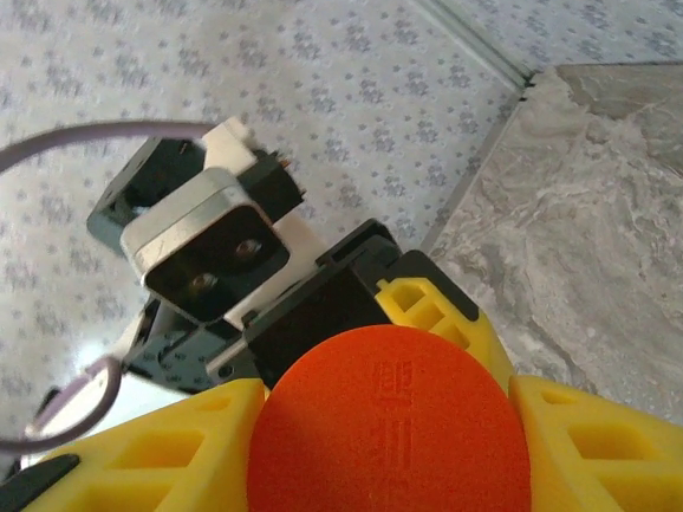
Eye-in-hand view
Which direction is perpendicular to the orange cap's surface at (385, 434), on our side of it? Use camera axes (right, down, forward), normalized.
[-0.11, -0.40, -0.91]

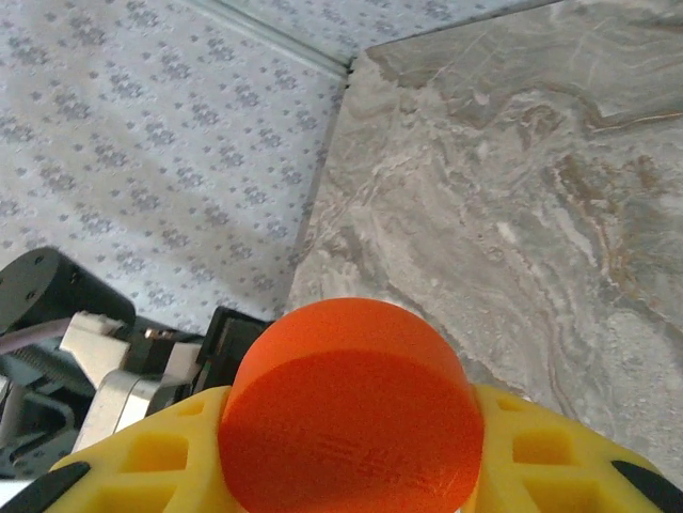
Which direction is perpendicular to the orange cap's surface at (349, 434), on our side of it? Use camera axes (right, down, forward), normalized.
[0.00, 0.32, -0.95]

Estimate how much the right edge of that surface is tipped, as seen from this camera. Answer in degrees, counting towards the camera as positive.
-1

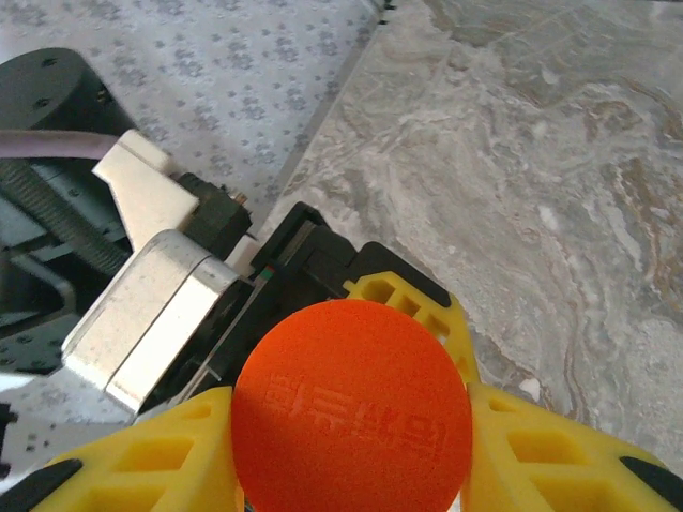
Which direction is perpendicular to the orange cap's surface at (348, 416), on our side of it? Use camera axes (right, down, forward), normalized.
[-0.09, -0.21, -0.97]

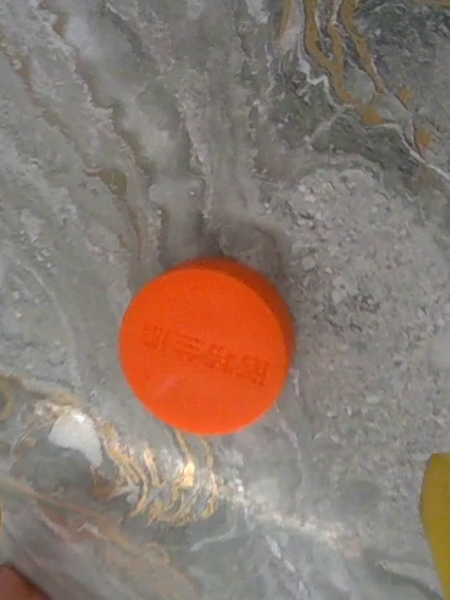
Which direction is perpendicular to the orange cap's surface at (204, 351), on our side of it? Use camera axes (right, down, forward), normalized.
[-0.22, 0.21, -0.95]

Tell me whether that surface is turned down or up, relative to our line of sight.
Down.

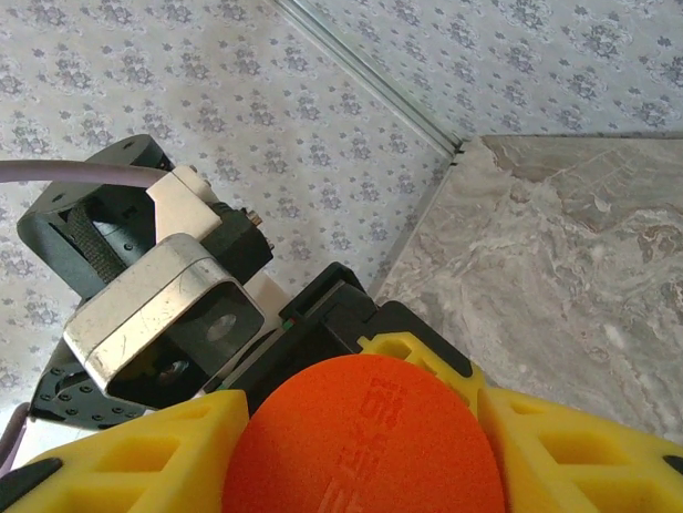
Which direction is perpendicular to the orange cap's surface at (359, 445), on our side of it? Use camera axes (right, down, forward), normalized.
[-0.08, -0.59, -0.80]

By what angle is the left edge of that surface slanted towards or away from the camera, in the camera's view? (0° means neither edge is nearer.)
3 degrees away.

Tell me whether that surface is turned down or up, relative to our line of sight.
Up.

